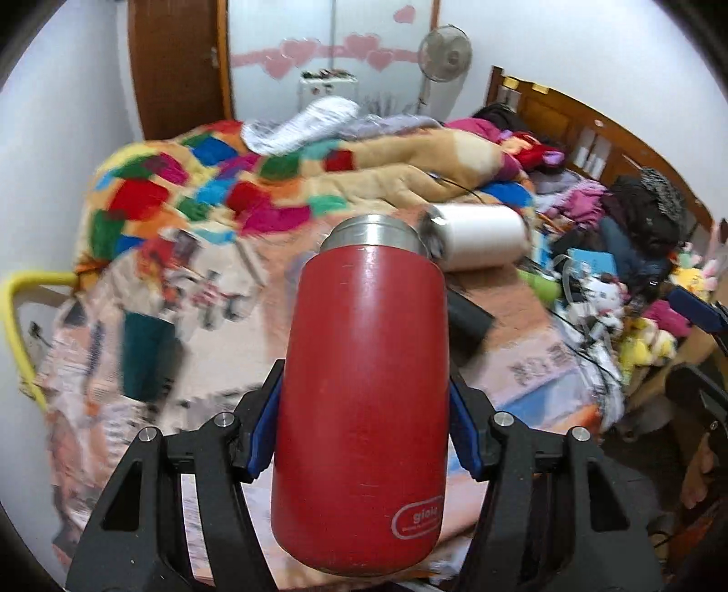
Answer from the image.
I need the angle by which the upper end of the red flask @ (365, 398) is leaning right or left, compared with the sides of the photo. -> 3 degrees right.
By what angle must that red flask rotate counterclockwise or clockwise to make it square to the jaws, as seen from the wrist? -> Turn it 4 degrees counterclockwise.
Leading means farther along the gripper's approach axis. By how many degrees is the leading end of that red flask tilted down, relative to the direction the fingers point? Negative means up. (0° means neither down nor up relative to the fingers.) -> -51
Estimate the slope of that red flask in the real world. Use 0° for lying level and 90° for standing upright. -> 14 degrees.
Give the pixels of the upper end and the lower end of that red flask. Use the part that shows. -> (374, 214) and (355, 576)
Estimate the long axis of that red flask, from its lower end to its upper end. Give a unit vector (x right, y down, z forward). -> (0.05, -0.92, 0.39)
